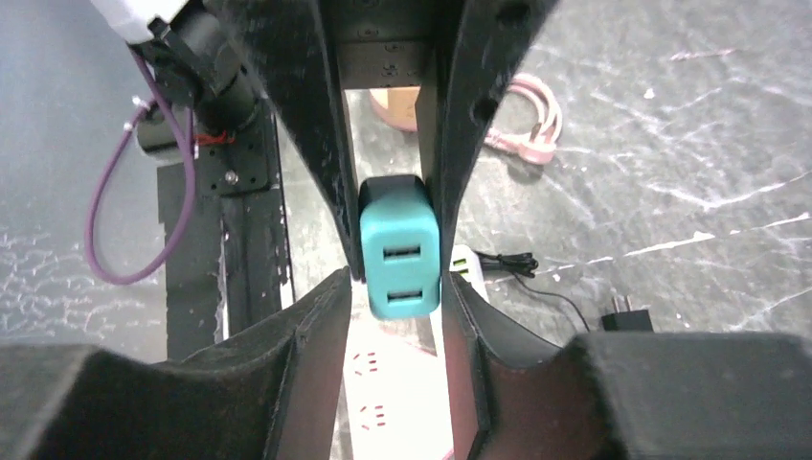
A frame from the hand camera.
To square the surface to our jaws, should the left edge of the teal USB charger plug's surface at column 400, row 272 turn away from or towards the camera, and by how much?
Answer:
Turn it 6° away from the camera
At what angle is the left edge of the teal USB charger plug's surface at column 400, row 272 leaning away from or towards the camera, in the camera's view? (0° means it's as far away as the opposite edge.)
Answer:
5° towards
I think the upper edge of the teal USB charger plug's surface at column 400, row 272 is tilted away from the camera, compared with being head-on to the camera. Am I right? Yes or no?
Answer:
No
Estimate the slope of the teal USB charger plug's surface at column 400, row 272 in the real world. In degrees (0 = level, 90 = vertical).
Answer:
46°
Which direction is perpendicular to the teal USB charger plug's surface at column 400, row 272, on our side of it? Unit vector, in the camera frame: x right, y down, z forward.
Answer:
x=0.08, y=0.44, z=-0.89
